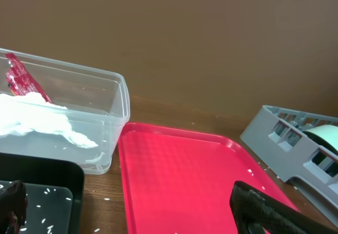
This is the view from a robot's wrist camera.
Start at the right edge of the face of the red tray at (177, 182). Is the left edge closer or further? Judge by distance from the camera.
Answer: Closer
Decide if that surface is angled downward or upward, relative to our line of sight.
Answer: Up
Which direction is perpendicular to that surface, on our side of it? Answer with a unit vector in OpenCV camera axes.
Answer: [0.34, -0.83, -0.44]
